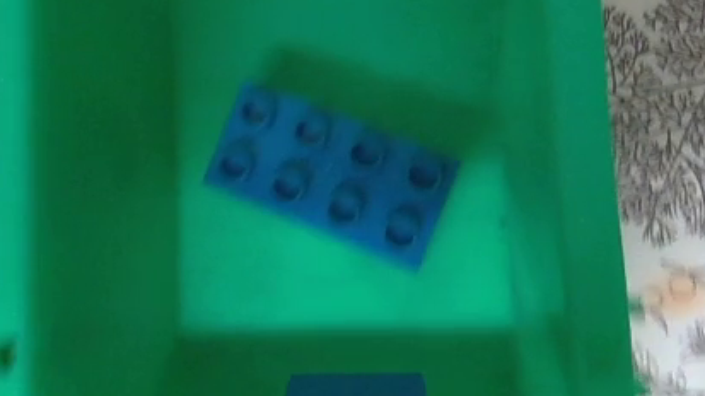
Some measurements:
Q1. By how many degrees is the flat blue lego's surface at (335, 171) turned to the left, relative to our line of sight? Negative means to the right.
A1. 7

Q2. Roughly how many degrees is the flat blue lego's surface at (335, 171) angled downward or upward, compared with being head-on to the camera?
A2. 6 degrees up

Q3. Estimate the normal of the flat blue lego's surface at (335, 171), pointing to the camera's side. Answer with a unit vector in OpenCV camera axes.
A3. [-0.10, -0.06, -0.99]

